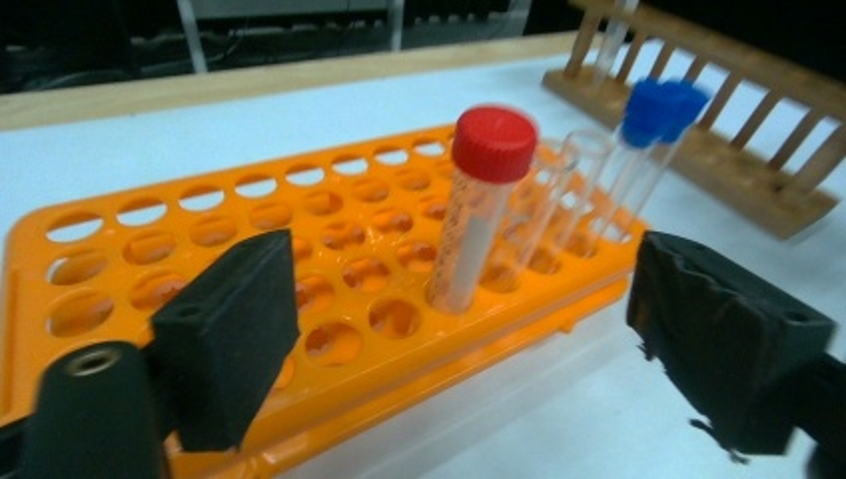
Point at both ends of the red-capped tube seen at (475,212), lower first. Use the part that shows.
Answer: (444,312) and (507,108)
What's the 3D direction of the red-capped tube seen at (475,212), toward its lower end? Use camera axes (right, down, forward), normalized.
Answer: [-0.12, 0.63, 0.76]
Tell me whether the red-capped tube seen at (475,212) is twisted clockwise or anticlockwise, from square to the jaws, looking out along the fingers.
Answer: clockwise
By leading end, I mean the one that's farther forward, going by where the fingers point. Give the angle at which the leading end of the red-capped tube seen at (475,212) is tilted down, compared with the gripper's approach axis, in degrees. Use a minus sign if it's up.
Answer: 57
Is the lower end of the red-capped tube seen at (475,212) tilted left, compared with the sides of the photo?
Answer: yep
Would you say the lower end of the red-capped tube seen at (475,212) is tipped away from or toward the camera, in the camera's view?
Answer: away from the camera
